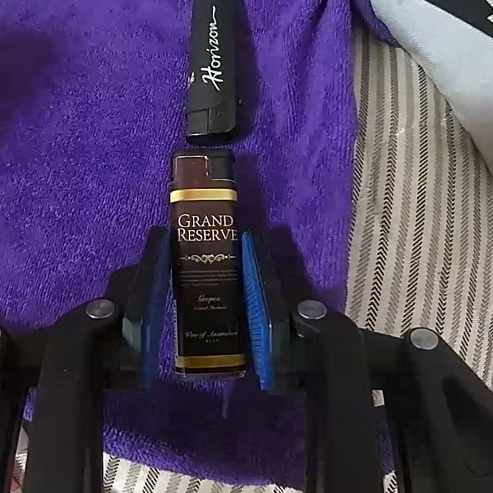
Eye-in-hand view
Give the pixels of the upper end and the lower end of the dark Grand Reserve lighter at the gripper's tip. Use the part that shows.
(201,150) and (210,378)

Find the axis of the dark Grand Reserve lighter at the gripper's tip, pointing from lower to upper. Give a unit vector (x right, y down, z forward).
x=-0.07, y=-0.99, z=0.15

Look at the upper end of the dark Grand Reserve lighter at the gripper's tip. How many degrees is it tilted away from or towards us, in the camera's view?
6° away.

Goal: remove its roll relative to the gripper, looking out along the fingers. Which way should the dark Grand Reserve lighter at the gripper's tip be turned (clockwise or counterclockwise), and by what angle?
Turn it 3° CW.

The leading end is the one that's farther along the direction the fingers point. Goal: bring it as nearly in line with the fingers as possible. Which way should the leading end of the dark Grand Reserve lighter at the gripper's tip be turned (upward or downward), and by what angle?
Turn it 51° down.

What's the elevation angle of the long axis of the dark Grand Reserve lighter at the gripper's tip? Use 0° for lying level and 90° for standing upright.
1°.

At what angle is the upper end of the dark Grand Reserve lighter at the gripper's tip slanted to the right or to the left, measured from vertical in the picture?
2° left.

